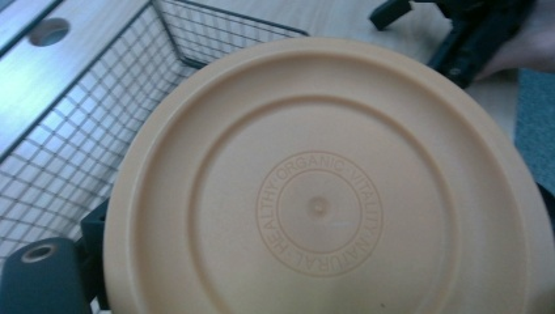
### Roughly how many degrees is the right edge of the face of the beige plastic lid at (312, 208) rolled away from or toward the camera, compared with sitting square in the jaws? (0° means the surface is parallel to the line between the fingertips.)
0 deg

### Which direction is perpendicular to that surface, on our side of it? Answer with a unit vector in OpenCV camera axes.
x=0.00, y=-0.26, z=-0.97

